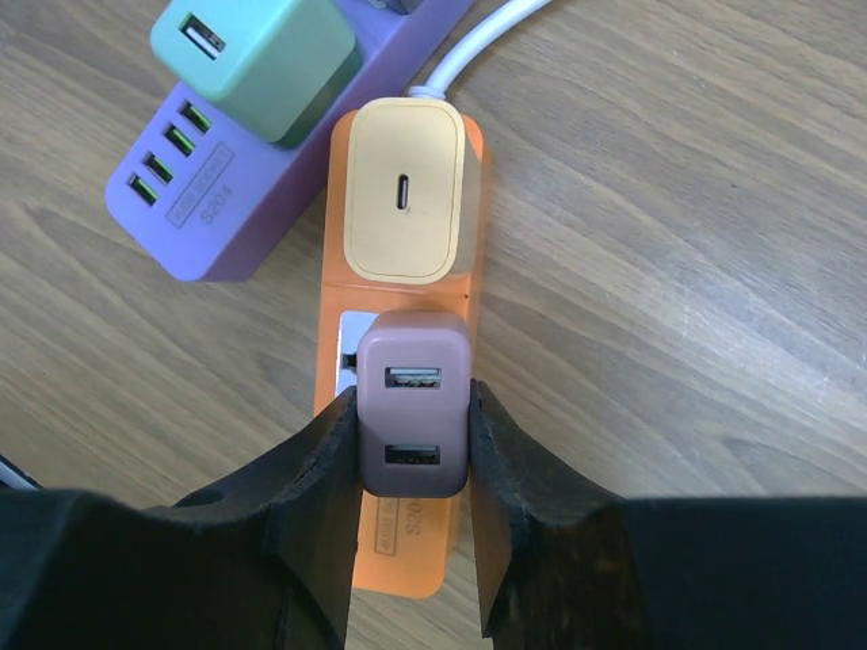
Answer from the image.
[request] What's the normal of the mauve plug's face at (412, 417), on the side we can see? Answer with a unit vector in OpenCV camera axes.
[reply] x=-0.02, y=0.13, z=-0.99
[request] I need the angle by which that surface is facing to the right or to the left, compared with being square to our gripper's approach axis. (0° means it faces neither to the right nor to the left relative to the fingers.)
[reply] To the left by 1 deg
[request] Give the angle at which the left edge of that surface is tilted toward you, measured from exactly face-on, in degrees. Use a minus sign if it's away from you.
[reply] -3
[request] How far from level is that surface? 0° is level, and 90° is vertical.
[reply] 10 deg
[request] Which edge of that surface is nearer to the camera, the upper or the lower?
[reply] The upper edge
